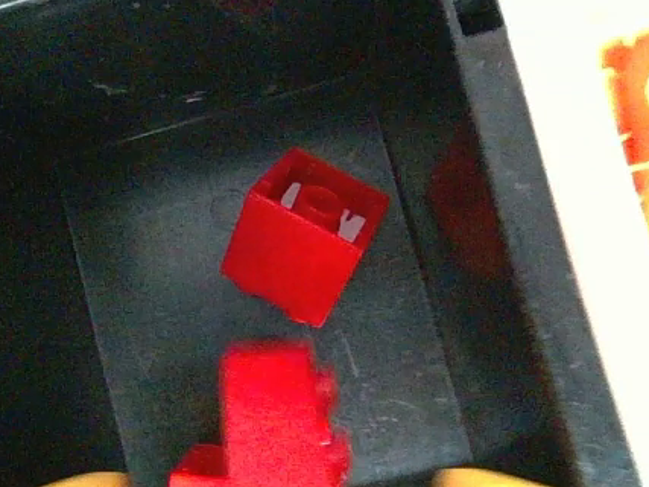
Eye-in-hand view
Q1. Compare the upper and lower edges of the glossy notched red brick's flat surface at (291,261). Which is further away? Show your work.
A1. Normal (right, down, forward): [-0.33, 0.37, -0.87]
Result: lower

